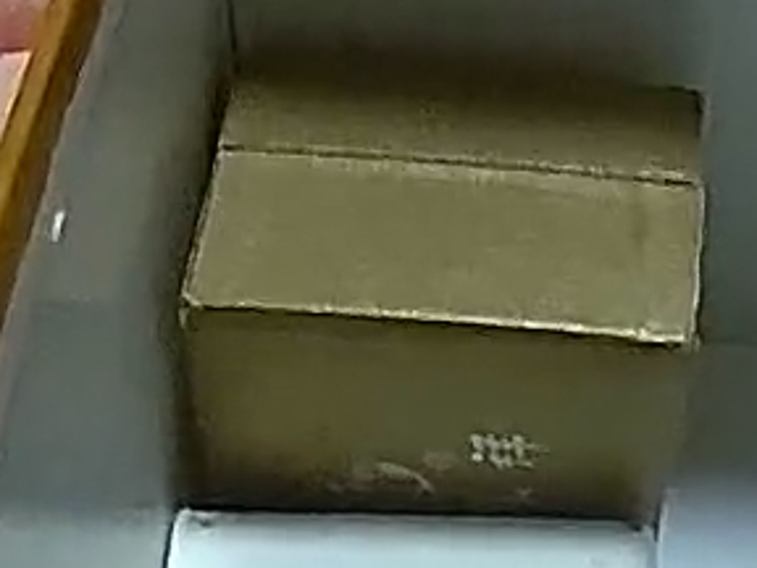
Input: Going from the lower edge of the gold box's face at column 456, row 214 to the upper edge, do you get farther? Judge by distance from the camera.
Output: Yes.
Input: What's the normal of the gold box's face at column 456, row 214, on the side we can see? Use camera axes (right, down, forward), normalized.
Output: x=0.02, y=-0.65, z=-0.76
